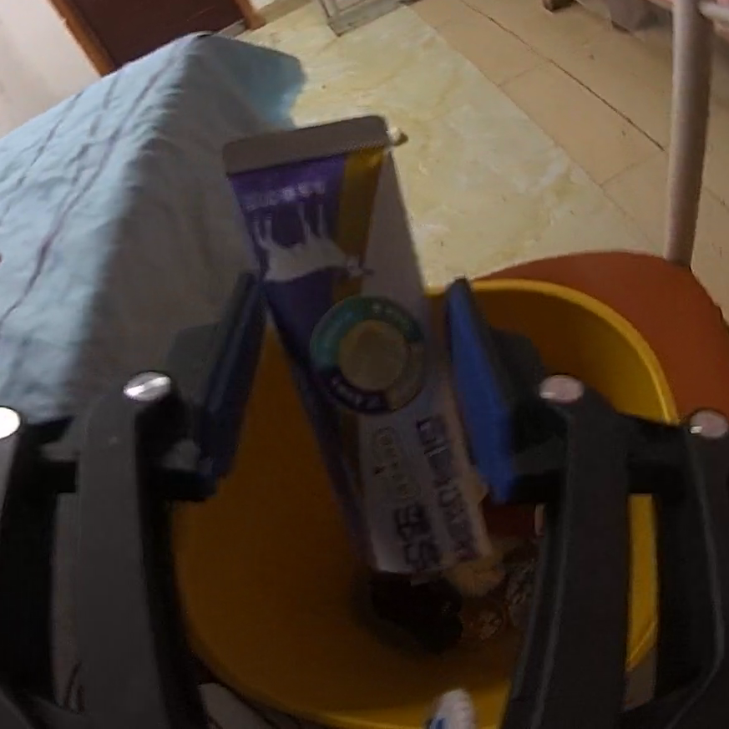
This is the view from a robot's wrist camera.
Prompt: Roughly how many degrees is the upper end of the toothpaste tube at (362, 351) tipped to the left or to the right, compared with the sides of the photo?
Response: To the left by 17 deg

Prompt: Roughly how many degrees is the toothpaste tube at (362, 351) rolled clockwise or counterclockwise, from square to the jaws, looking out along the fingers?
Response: Counterclockwise by 17 deg

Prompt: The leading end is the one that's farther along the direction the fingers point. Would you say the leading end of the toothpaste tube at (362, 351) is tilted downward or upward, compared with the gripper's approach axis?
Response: Upward

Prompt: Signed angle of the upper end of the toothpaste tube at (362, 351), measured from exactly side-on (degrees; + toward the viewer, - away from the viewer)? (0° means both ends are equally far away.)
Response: 17

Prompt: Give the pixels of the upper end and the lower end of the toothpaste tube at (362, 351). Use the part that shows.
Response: (297, 124) and (432, 572)

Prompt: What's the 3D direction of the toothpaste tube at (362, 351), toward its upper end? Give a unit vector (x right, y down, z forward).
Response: (-0.27, -0.93, -0.25)

